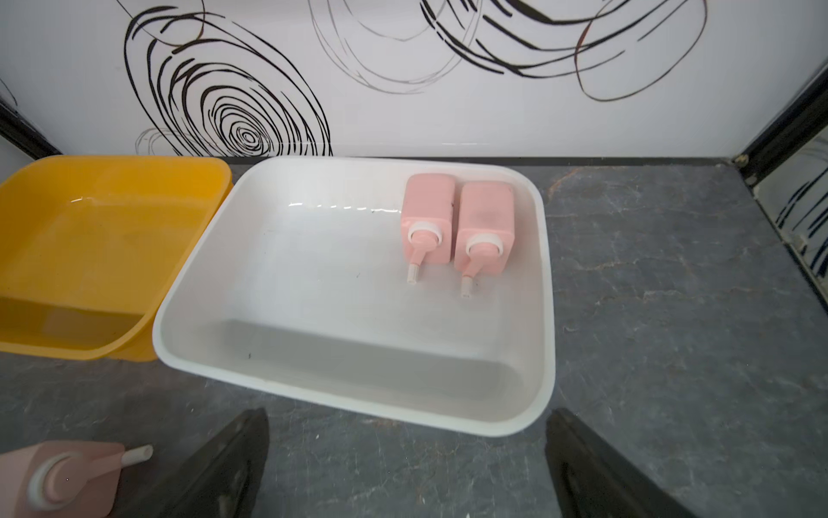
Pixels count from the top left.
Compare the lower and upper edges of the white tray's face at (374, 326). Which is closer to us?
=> Lower
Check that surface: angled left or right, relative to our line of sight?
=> Left
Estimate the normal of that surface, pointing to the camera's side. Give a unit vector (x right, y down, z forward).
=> [-0.08, -0.50, -0.86]
